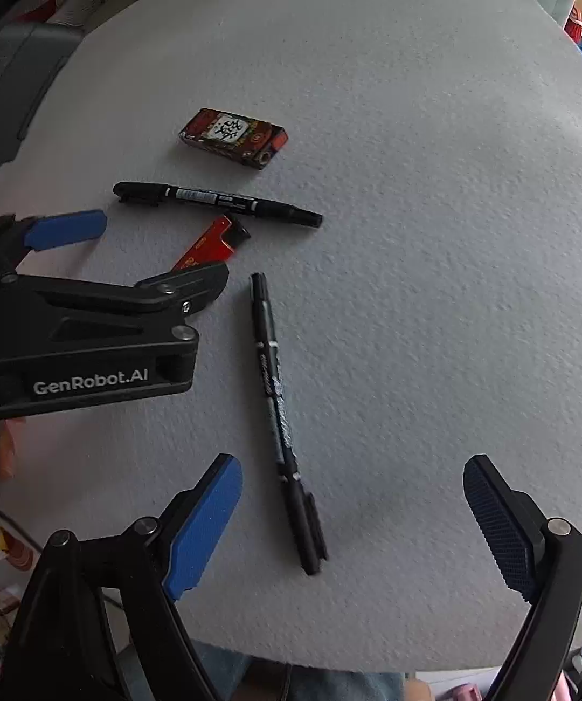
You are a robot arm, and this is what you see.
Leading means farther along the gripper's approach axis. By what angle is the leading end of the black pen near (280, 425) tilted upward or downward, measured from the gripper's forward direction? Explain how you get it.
Ends: upper (255, 273); lower (317, 574)
Axis, lower to upper (right, down, forward): [-0.17, -0.98, 0.10]
Fingers: [0.17, -0.20, 0.96]
Result: 74 degrees up

